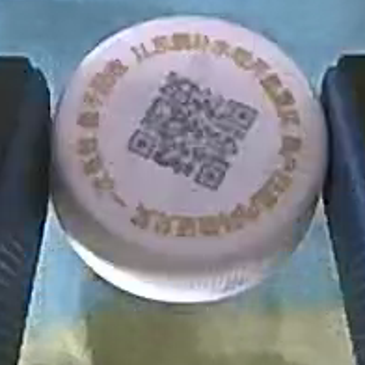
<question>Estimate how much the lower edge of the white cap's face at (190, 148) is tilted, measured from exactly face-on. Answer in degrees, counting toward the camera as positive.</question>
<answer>20</answer>
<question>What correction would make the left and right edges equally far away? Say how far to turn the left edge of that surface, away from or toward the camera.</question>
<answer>turn it 6° away from the camera</answer>
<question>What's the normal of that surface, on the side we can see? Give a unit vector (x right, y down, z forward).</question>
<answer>[0.09, -0.31, -0.95]</answer>
